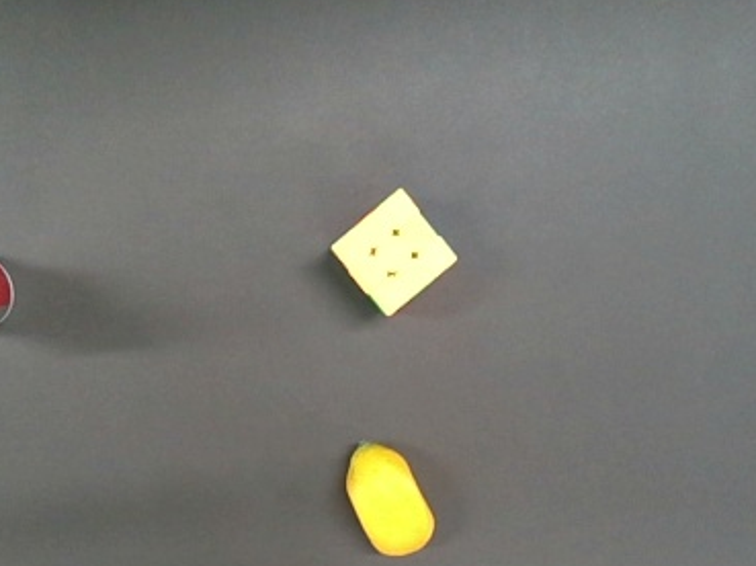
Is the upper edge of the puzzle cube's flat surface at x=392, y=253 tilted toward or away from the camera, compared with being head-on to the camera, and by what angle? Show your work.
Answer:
Normal (right, down, forward): (0.05, 0.03, -1.00)
Result: 0 degrees
